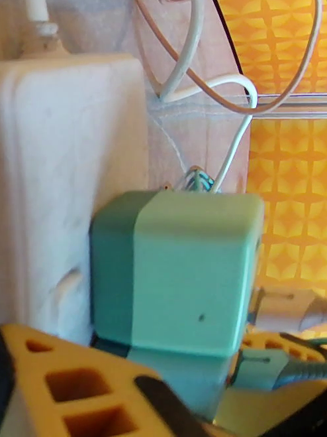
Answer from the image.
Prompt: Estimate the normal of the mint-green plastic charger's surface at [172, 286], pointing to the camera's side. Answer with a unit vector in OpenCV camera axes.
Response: [-0.18, 0.43, -0.89]

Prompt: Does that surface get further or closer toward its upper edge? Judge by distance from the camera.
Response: Closer

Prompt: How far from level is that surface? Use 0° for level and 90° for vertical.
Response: 82 degrees

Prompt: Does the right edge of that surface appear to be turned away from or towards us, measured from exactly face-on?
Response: Towards

